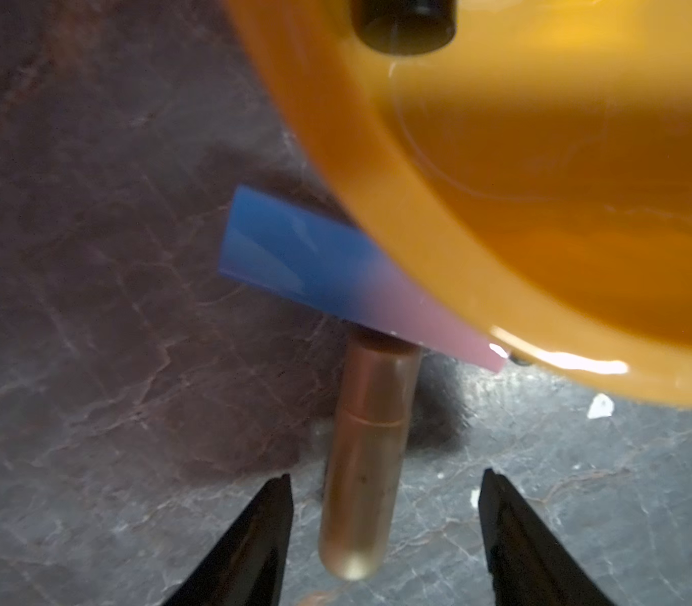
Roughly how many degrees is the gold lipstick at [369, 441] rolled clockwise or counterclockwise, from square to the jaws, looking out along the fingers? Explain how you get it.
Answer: Ends: upper [382, 330]; lower [351, 580]
Axis, lower to upper (right, down, forward): [0.10, -0.97, -0.24]
Fingers: [0.10, -0.46, 0.88]
Result: 8° clockwise.
